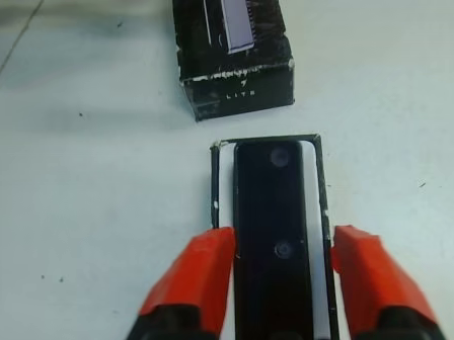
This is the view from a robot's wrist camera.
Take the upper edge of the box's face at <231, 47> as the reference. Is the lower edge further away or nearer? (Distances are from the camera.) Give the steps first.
Normal (right, down, forward): (-0.15, -0.52, -0.84)
Result: nearer

